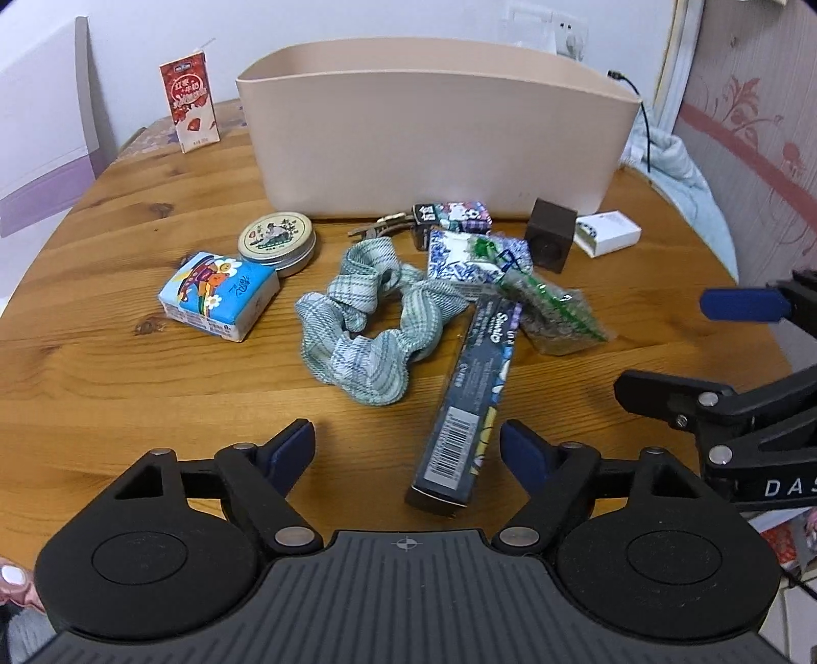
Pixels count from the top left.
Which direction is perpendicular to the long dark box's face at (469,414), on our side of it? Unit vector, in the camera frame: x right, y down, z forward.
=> (0.09, -0.62, -0.78)
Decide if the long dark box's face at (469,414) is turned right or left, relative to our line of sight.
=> Right.
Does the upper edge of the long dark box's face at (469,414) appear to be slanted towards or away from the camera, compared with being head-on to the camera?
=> Away.
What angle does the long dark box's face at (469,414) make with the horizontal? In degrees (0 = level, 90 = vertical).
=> 4°.
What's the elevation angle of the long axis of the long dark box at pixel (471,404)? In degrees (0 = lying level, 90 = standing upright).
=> 1°.
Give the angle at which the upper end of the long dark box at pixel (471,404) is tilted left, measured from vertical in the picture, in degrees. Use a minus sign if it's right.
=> -17
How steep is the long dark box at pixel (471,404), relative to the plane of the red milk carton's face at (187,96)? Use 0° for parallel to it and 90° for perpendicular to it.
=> 44°.
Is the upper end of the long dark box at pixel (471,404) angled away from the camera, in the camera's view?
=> Yes.
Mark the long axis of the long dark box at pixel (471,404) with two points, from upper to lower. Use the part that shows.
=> (502,295) and (436,511)
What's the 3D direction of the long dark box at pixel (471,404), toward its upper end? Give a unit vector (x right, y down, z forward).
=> (0.34, -0.72, 0.61)
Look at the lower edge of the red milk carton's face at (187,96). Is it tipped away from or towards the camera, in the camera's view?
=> Away.
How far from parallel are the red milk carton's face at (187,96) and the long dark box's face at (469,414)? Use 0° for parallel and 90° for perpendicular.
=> 89°.
